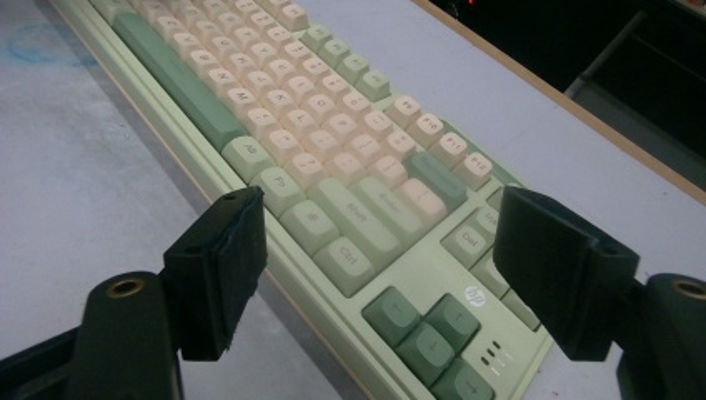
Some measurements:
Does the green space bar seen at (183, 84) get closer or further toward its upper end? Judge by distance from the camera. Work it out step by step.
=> Ends: upper (118, 14); lower (236, 142)
Axis, lower to upper (right, down, forward): x=-0.67, y=-0.67, z=0.31
Result: further
